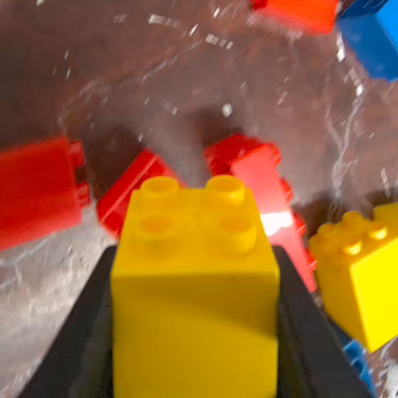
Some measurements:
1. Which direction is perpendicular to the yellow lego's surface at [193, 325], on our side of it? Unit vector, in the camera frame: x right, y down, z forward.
[0.07, 0.42, -0.90]
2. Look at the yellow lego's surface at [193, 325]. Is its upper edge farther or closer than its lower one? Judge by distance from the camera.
closer
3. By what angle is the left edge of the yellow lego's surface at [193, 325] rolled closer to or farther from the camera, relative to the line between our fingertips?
3 degrees closer to the camera
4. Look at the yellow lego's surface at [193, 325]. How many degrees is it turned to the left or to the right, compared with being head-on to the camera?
4 degrees to the right
